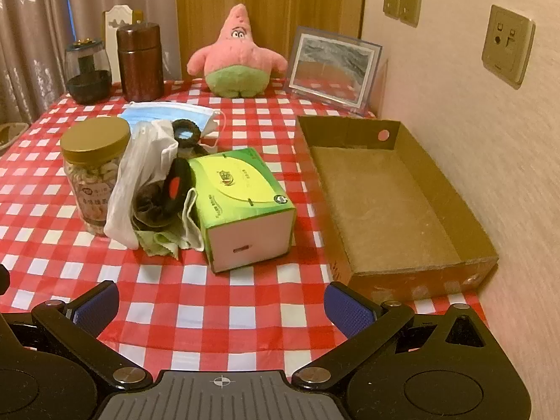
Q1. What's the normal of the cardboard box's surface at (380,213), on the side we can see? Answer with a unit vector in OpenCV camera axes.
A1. [0.09, -0.73, -0.68]

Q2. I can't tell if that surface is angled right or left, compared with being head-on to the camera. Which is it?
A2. Right

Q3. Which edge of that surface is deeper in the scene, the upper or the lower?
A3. The upper edge

